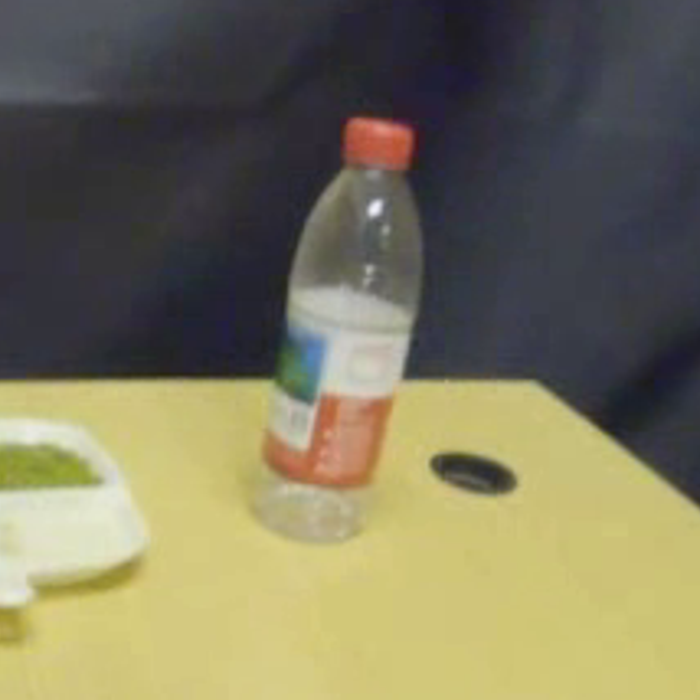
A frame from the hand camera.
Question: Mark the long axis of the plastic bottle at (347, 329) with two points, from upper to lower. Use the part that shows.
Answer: (379, 118) and (300, 538)

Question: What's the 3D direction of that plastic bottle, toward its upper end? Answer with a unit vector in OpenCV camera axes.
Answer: (0.18, -0.96, -0.22)

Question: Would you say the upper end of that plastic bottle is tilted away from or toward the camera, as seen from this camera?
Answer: toward the camera

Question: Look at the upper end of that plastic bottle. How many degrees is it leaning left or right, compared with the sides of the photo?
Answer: right by 11°

